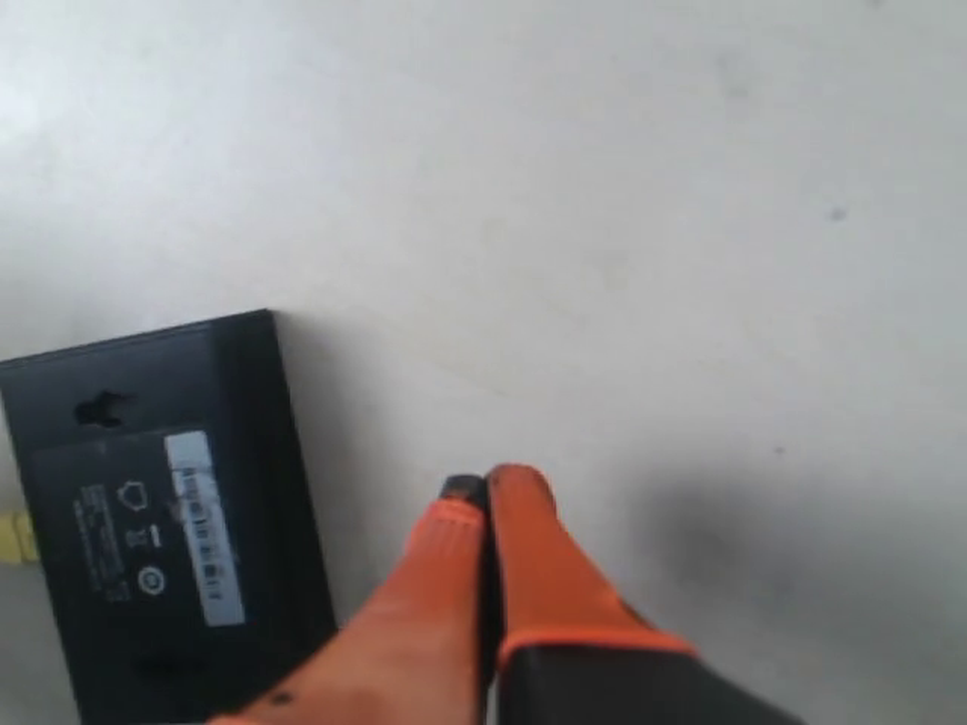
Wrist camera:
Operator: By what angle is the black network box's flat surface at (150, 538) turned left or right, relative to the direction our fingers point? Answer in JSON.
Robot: {"direction": "left", "degrees": 14}
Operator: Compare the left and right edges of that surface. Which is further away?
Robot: the left edge
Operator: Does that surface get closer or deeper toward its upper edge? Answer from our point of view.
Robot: closer
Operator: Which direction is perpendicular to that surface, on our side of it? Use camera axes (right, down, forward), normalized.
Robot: (-0.21, 0.16, -0.96)
